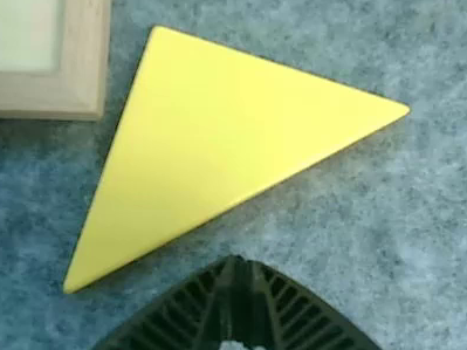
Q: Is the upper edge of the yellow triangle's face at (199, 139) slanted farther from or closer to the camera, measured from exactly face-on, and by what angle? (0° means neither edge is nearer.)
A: Farther by 11 deg.
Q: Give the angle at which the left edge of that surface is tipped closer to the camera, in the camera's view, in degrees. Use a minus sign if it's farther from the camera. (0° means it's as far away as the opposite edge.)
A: -4
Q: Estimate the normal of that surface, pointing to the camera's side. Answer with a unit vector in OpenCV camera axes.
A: (0.00, -0.13, -0.99)
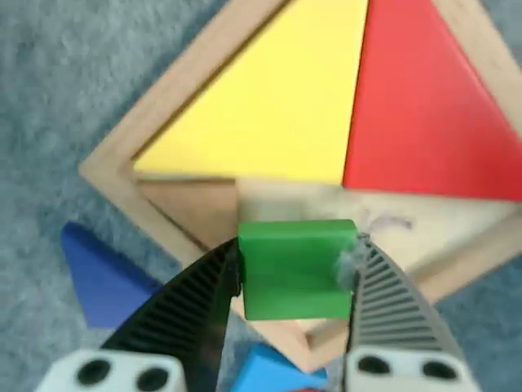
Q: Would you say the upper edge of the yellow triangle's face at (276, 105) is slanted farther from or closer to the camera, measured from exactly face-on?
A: Closer.
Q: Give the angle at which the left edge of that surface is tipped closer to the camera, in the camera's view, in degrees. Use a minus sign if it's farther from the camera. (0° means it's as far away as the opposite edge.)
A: -1
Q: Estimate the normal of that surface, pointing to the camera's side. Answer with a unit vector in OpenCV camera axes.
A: (-0.06, 0.38, -0.92)
